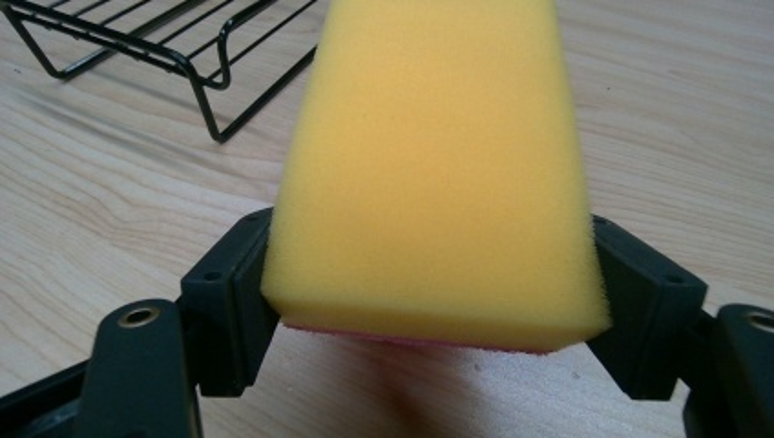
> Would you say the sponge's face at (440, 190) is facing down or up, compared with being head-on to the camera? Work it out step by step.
Normal (right, down, forward): x=0.00, y=-0.41, z=-0.91
Result: Up
